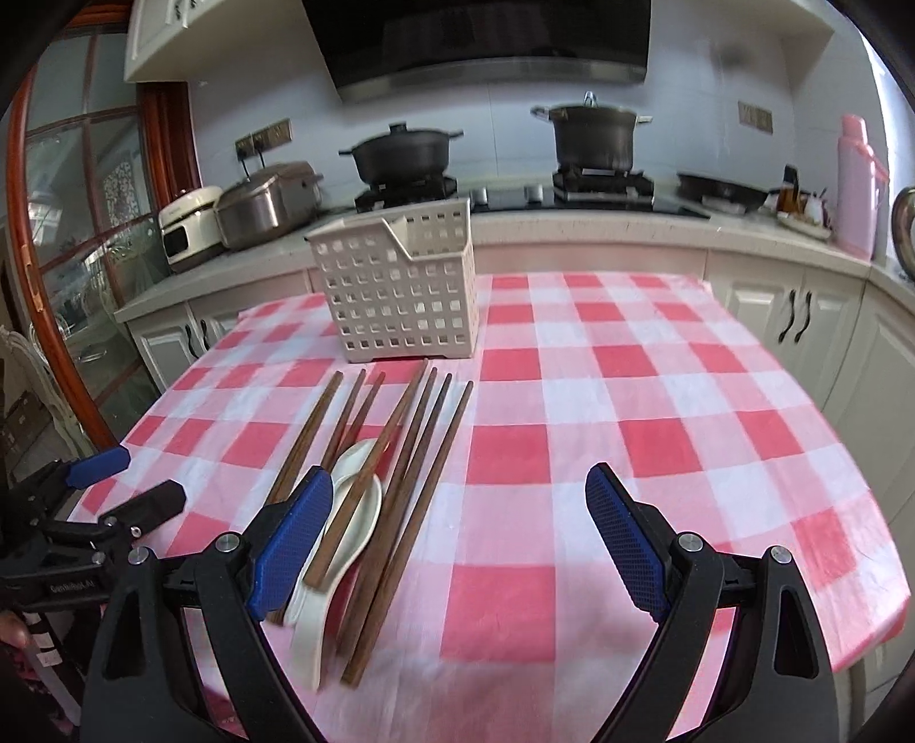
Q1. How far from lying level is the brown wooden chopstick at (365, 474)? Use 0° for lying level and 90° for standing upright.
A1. 7°.

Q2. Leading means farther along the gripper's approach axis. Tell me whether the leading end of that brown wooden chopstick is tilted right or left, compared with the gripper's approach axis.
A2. Right.

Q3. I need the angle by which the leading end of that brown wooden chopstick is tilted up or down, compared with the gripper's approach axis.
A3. 14° up.

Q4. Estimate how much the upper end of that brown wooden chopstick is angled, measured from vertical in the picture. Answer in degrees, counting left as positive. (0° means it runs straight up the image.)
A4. -28

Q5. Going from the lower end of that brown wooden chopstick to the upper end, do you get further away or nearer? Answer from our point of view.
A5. Further away.

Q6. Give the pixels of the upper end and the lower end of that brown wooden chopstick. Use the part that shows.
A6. (427, 361) and (308, 587)

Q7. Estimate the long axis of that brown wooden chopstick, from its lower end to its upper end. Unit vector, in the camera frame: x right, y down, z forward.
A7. x=0.17, y=-0.46, z=0.87

